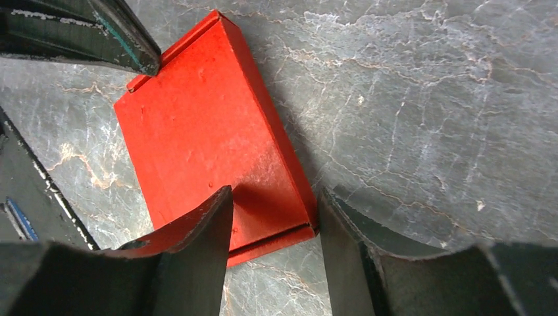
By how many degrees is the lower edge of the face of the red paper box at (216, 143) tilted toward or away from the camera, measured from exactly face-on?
0 deg.
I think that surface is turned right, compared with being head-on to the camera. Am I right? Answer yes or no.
No.
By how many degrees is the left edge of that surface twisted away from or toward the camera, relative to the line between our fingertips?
Away from the camera by 25 deg.
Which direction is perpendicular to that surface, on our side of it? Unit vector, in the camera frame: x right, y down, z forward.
(-0.42, 0.04, -0.90)
